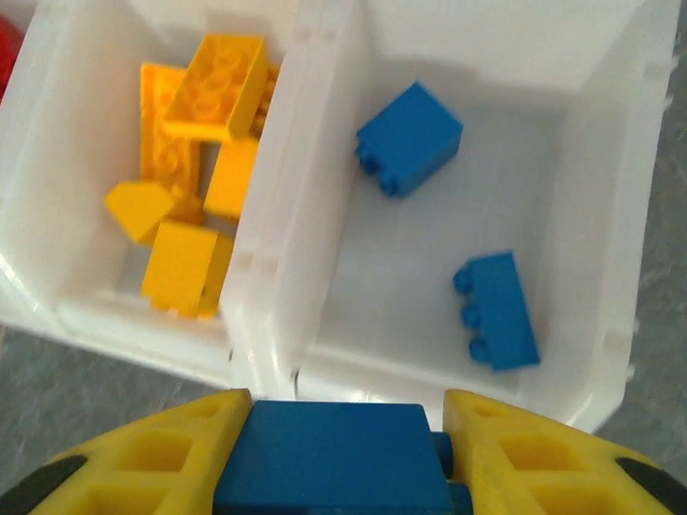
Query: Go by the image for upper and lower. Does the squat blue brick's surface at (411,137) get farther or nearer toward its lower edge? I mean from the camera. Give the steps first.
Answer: Normal (right, down, forward): [-0.16, -0.13, -0.98]
Result: Nearer
